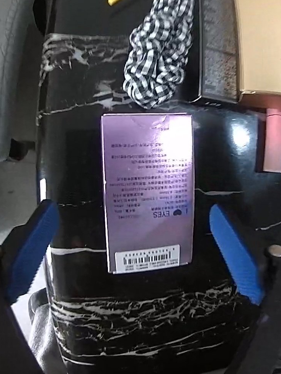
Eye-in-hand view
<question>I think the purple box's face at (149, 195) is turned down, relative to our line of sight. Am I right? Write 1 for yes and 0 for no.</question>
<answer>1</answer>
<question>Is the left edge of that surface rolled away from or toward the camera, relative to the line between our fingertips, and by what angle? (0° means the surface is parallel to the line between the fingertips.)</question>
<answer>Toward by 7°.</answer>
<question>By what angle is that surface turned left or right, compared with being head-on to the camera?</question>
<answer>Right by 12°.</answer>
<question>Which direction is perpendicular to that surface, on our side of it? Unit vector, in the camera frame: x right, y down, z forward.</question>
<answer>(0.17, 0.16, -0.97)</answer>
